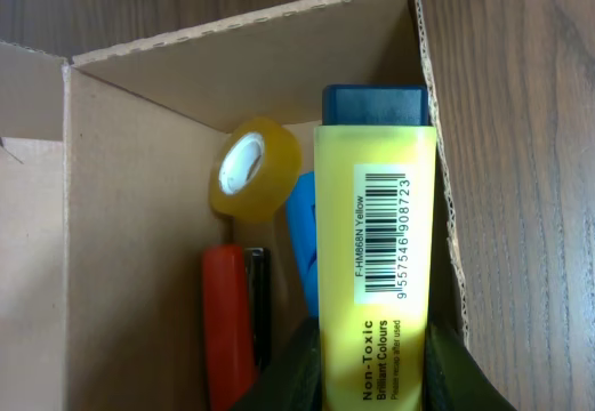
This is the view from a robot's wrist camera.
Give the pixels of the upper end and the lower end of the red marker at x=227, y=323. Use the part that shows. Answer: x=221, y=245 and x=234, y=408
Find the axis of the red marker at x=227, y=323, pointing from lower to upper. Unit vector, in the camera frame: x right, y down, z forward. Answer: [-0.08, -1.00, 0.05]
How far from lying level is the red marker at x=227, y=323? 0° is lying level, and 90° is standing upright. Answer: 4 degrees
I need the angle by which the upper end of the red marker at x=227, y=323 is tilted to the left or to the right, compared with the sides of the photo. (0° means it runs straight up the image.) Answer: left by 5 degrees
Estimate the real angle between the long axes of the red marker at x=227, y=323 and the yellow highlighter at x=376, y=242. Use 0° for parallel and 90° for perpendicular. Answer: 11 degrees
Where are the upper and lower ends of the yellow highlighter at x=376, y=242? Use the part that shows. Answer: x=372, y=85 and x=379, y=410
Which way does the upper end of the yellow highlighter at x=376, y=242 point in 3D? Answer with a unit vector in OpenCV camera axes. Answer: [-0.05, -0.99, -0.14]
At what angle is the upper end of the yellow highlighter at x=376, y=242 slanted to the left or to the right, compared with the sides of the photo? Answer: left by 1 degree
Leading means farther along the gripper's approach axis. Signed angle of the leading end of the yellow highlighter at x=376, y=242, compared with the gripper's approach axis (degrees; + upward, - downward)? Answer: 72
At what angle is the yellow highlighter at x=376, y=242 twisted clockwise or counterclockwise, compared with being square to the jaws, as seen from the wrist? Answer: CCW by 2 degrees
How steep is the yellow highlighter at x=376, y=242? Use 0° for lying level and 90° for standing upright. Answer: 13 degrees
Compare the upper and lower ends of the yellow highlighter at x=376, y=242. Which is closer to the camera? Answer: upper
